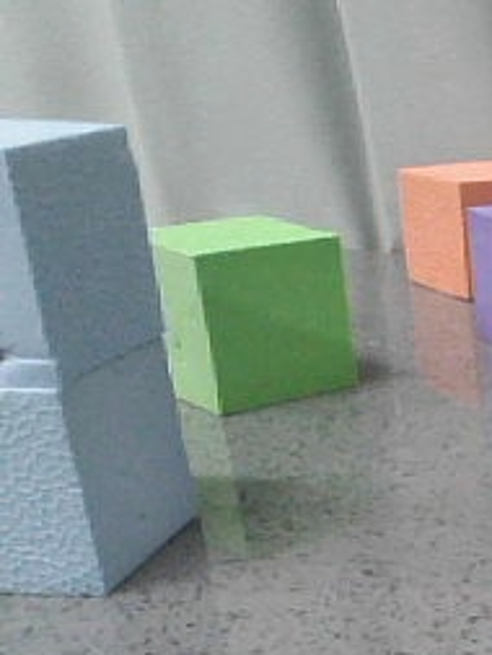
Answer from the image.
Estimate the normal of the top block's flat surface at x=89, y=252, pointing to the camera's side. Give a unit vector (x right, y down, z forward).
x=0.91, y=-0.01, z=-0.42
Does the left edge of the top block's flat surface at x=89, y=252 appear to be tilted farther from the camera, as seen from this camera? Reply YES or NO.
NO
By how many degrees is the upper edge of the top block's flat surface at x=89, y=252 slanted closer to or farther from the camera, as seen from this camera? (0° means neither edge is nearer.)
Farther from the camera by 4°.
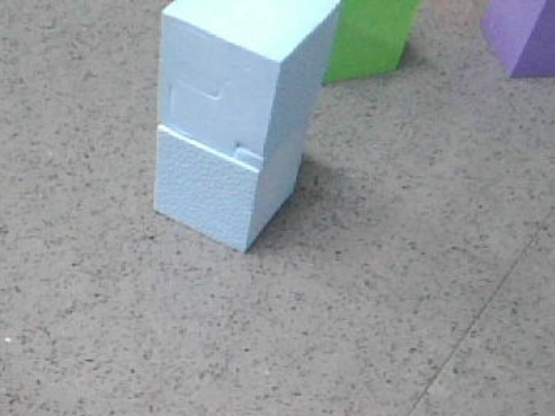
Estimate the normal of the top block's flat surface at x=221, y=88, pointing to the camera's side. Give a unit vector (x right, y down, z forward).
x=-0.47, y=0.56, z=-0.68
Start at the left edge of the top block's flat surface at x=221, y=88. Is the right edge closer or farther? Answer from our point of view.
Closer.
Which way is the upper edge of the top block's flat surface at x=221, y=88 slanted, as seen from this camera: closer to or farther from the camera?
Closer to the camera.
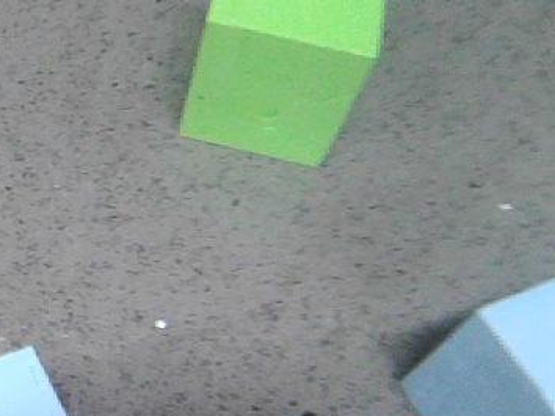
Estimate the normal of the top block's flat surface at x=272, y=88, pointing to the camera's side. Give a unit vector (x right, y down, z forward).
x=-0.14, y=0.78, z=-0.61
